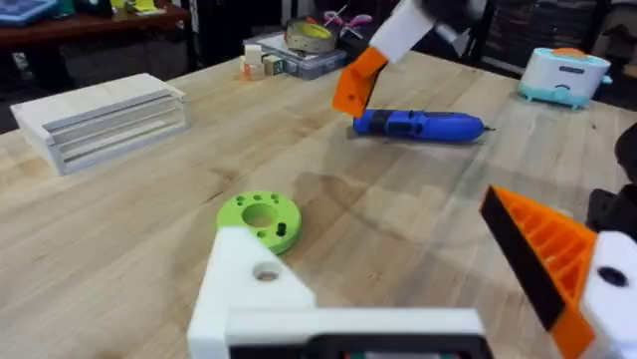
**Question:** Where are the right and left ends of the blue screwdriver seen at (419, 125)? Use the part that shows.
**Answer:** (492, 131) and (353, 120)

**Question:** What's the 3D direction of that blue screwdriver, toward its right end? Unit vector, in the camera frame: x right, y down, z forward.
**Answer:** (1.00, 0.08, -0.05)

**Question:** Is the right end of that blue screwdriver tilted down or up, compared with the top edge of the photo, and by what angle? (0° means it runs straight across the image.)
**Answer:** 4° down

